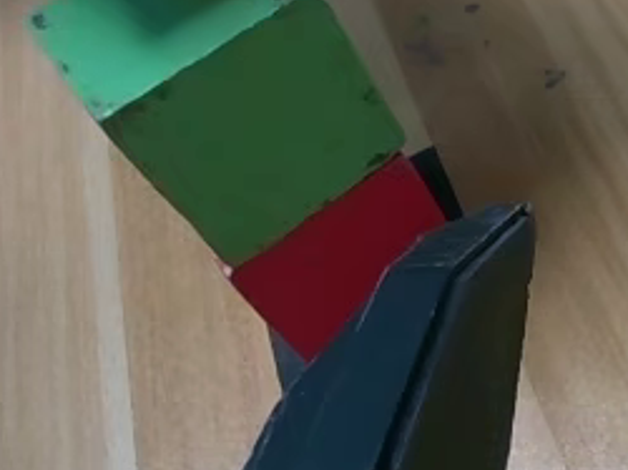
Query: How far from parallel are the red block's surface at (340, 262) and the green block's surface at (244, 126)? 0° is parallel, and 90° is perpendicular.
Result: 4°
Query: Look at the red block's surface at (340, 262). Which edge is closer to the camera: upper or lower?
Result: upper
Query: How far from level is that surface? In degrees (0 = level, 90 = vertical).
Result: 88°
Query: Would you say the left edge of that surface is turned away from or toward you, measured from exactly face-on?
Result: toward
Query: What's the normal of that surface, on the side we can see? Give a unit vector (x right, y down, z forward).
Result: x=0.37, y=0.59, z=-0.71
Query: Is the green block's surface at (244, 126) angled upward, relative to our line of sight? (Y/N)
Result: N
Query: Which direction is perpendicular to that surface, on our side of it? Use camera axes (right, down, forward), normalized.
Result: x=0.37, y=0.53, z=-0.76
